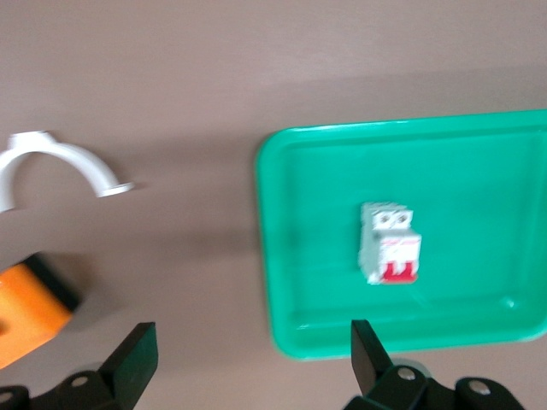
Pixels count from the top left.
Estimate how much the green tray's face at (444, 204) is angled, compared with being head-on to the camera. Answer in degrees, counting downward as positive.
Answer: 19
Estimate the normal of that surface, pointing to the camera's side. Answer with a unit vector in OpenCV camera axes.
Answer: [0.03, 0.29, -0.96]
